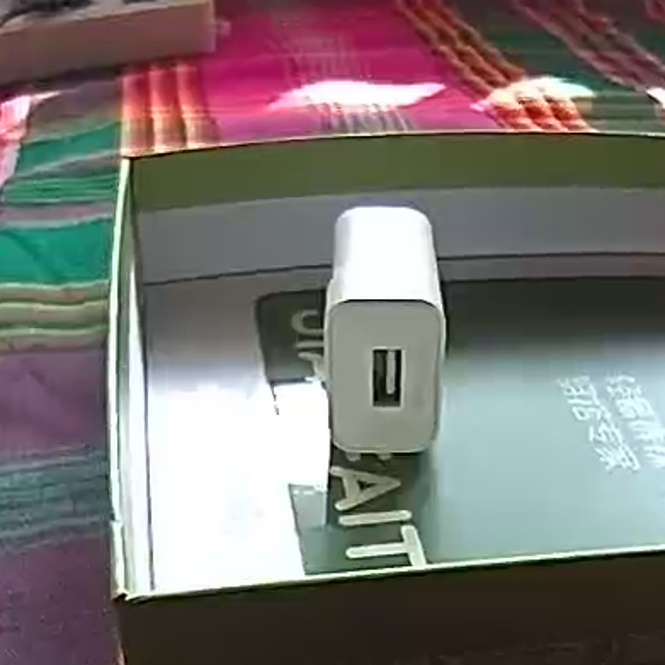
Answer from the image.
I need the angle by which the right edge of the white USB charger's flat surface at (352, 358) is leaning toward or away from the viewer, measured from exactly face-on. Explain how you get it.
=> Normal (right, down, forward): (-0.05, 0.46, -0.88)
Result: 2 degrees toward
